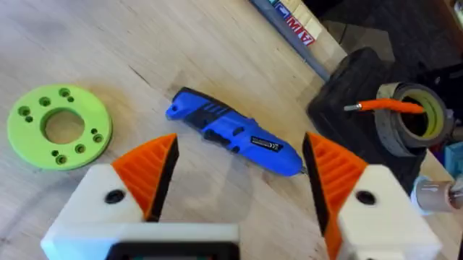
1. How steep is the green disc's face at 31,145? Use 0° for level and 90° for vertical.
0 deg.
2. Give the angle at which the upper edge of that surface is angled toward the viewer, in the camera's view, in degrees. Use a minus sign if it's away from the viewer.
-6
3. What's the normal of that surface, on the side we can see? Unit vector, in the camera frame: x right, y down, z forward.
x=0.44, y=-0.15, z=-0.89
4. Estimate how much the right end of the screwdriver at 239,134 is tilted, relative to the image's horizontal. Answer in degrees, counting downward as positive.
31
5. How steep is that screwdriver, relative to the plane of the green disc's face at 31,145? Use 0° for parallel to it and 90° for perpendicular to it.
7 deg.
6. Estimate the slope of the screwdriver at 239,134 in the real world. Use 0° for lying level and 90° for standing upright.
7 deg.
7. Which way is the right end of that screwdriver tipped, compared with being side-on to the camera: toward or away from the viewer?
Away.
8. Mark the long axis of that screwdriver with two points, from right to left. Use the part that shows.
305,173 and 174,95
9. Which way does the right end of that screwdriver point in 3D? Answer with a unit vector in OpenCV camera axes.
x=0.84, y=0.50, z=0.20
